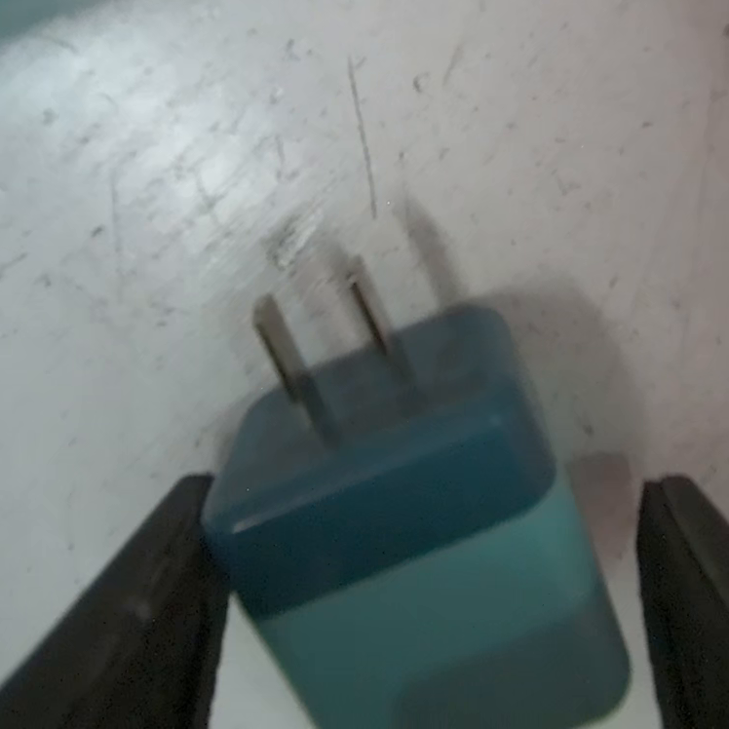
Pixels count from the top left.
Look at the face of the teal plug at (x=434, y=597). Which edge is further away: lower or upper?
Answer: lower
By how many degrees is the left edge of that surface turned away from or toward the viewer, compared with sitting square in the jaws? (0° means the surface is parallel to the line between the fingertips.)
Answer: toward by 3 degrees
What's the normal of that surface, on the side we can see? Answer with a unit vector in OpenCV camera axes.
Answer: [-0.08, 0.51, -0.86]
